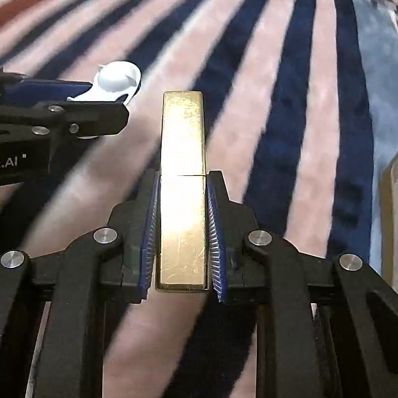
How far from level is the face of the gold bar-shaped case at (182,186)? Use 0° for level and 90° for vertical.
13°
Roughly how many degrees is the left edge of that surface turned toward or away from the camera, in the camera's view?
8° away from the camera
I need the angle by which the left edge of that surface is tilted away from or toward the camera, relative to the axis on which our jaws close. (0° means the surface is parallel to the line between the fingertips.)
8° away from the camera
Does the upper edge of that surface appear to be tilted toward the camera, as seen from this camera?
No
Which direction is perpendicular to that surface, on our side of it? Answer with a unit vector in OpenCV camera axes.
(-0.08, -0.32, -0.95)
